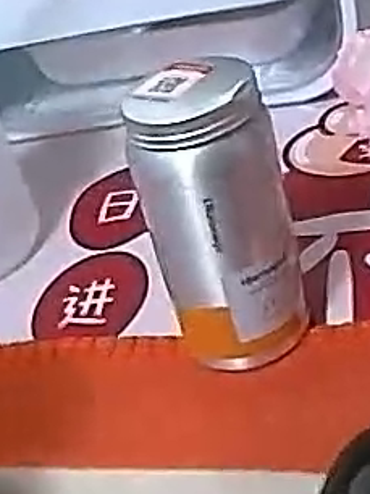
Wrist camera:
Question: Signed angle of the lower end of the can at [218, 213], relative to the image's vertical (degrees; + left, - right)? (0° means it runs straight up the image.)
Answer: -13

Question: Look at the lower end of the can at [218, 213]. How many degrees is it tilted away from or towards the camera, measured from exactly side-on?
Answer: Away from the camera by 28 degrees.

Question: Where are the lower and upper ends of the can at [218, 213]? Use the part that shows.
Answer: [256, 366] and [186, 60]

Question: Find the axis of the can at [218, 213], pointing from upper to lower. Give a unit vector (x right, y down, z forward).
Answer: (0.24, 0.84, 0.48)

